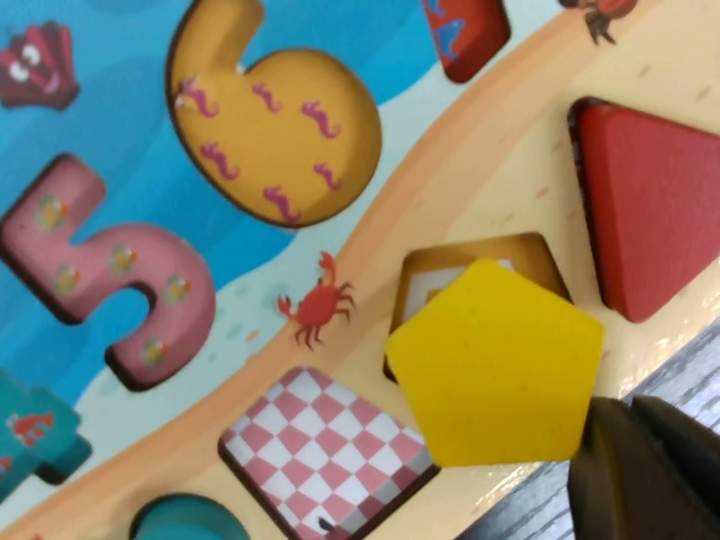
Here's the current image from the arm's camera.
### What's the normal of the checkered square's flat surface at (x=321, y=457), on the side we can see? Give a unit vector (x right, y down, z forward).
[0.04, 0.23, -0.97]

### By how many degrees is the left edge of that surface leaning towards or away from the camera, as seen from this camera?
0°

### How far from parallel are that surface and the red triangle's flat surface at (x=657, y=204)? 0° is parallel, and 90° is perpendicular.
1°

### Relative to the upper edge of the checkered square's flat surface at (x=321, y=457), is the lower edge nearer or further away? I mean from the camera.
Further away

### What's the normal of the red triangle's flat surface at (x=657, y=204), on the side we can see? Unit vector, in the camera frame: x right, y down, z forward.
[0.04, 0.21, -0.98]

